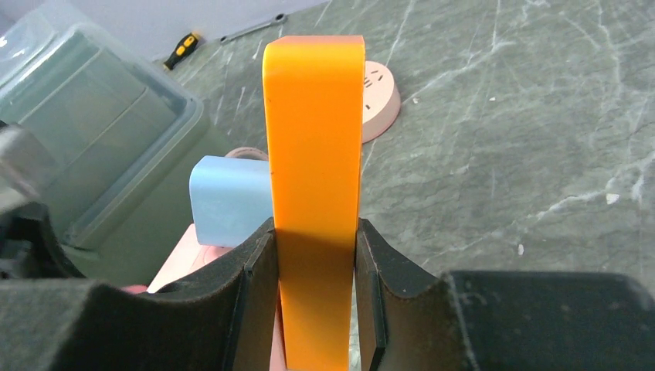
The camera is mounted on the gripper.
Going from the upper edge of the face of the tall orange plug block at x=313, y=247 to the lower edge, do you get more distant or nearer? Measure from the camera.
more distant
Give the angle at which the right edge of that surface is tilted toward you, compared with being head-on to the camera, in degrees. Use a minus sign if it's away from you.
7
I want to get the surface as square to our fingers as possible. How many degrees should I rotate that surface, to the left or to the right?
turn it 3° to the right
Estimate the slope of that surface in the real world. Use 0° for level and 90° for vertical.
61°
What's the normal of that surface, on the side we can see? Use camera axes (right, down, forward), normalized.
(-0.07, 0.47, -0.88)
